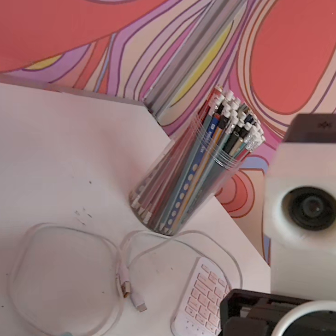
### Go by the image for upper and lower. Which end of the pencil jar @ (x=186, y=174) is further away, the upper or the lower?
lower

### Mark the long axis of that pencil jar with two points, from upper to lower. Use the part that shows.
(x=229, y=123) and (x=143, y=224)

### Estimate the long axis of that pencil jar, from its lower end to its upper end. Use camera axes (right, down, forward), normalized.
(0.59, -0.68, -0.44)

